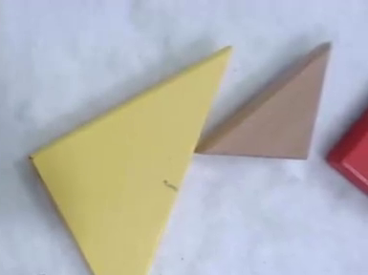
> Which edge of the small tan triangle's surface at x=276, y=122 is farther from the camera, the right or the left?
the right edge
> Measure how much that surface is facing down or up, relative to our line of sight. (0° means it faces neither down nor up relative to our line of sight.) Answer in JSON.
{"direction": "down", "degrees": 4}
